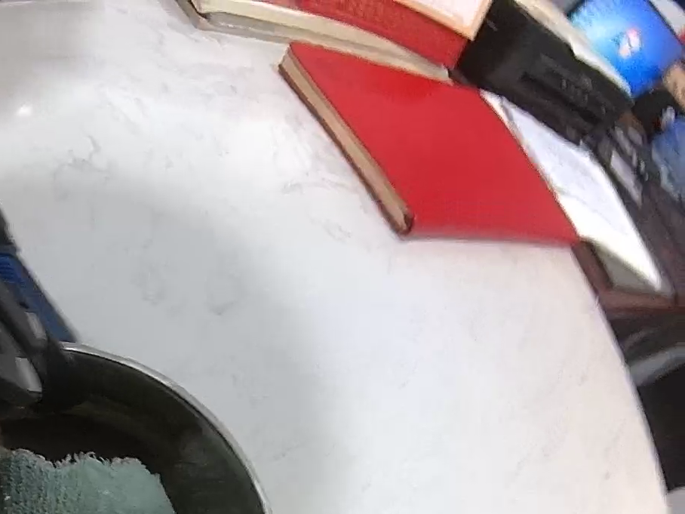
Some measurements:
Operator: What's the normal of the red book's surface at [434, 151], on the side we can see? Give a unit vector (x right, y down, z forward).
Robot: x=0.53, y=-0.54, z=-0.65
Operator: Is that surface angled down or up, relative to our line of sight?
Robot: up
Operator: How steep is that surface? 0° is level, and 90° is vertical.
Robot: 2°
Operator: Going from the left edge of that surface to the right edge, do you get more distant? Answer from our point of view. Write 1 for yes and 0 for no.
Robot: 1
